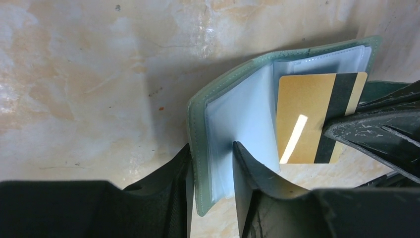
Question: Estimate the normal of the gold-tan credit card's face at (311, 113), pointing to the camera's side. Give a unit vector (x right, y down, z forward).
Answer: x=-0.12, y=0.56, z=-0.82

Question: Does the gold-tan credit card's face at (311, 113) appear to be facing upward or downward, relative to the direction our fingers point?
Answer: up

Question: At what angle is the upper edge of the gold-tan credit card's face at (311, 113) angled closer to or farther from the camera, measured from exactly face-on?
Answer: closer by 34°

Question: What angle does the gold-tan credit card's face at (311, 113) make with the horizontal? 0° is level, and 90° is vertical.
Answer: 30°

